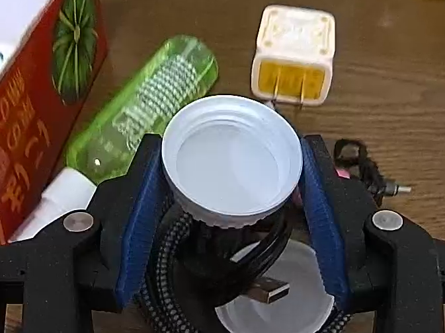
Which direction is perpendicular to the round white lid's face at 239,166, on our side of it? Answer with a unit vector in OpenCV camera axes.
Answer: x=-0.01, y=-0.44, z=-0.90
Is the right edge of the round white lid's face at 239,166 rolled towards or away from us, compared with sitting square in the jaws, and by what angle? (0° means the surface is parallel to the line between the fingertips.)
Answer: 0°
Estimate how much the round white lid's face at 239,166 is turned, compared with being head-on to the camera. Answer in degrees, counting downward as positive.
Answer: -26
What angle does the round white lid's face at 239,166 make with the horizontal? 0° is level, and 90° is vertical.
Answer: 7°
